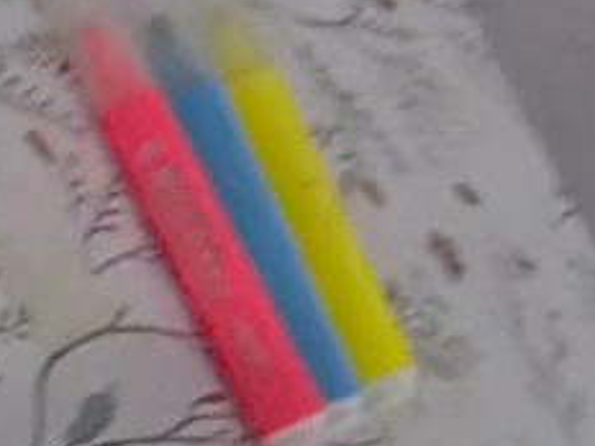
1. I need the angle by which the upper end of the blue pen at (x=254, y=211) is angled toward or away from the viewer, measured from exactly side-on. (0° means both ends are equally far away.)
away from the viewer by 22°
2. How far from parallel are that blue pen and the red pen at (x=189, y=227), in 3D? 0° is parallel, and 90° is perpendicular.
6°
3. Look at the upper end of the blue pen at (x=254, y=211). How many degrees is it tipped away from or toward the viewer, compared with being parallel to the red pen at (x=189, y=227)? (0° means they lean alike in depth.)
away from the viewer by 6°
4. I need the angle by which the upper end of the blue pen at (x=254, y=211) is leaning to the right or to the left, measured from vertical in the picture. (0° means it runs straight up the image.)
to the left by 27°
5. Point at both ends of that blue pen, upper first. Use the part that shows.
(x=161, y=27) and (x=348, y=398)
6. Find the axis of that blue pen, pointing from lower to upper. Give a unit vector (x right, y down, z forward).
[-0.43, -0.83, 0.35]
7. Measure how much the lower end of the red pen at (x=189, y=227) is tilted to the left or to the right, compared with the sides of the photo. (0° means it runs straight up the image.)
to the right by 27°
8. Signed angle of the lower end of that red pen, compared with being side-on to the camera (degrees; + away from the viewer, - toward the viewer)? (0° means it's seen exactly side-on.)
-16
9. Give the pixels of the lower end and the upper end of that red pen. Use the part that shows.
(x=294, y=430) and (x=85, y=26)
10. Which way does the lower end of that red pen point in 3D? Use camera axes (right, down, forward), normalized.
[0.46, 0.85, -0.25]
